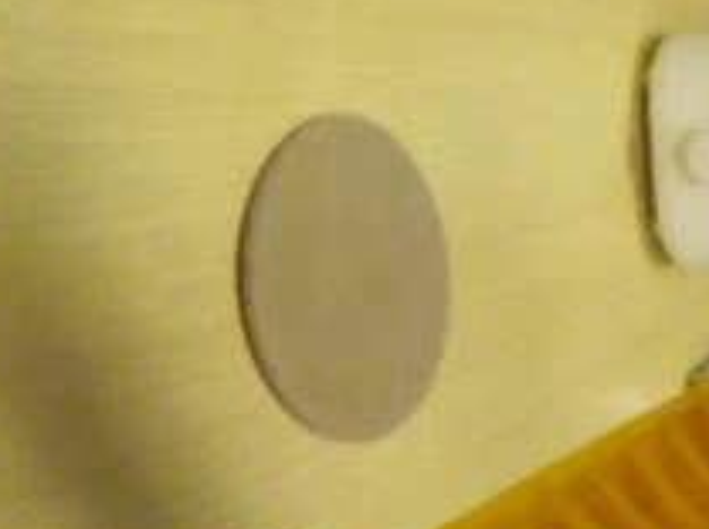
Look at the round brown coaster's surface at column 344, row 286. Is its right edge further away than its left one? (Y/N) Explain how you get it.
Normal (right, down, forward): [0.84, 0.07, -0.53]
Result: Y
